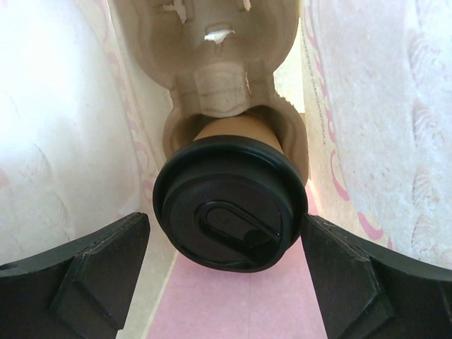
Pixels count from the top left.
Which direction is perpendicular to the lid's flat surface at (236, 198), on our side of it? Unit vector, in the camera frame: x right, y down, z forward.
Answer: x=-0.08, y=0.47, z=-0.88
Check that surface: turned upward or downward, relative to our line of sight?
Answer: downward
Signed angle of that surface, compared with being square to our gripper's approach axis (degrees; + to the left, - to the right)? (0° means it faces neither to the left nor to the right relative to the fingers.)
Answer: 6
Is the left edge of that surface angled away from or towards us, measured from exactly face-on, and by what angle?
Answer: 3 degrees away from us
